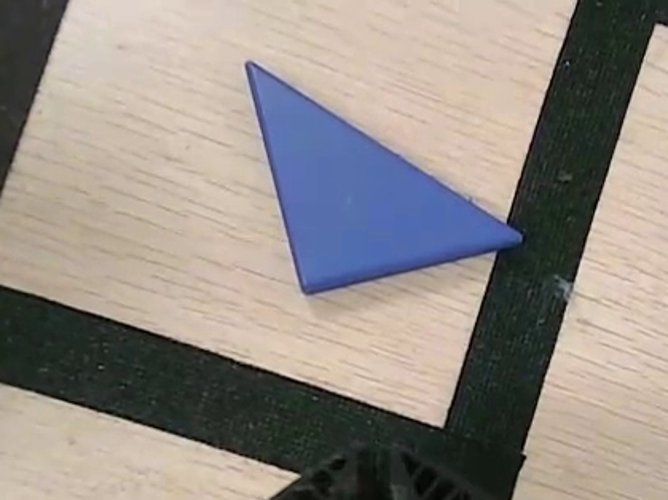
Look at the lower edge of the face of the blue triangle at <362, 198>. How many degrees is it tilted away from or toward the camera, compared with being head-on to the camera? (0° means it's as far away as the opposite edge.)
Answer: toward the camera by 13 deg
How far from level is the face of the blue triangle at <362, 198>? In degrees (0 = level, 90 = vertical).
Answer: 1 deg
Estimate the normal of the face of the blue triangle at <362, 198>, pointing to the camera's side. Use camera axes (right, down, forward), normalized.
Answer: [-0.03, -0.16, -0.99]
